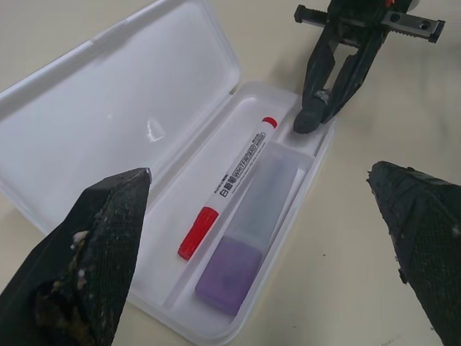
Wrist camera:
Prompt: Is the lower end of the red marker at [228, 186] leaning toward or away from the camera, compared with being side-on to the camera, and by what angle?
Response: toward the camera by 35°

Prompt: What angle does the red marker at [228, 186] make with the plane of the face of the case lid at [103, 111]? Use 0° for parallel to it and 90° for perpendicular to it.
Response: 2°

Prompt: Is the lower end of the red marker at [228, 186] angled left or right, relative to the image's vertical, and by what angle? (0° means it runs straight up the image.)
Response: left by 34°

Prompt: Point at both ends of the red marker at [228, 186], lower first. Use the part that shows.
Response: [181, 256] and [273, 118]

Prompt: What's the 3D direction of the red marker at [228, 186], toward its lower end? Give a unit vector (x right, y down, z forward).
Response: x=-0.46, y=0.68, z=-0.57

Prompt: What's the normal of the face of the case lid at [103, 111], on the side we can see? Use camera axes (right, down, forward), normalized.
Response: x=0.74, y=-0.01, z=-0.67

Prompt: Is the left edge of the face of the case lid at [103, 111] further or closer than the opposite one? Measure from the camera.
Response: closer

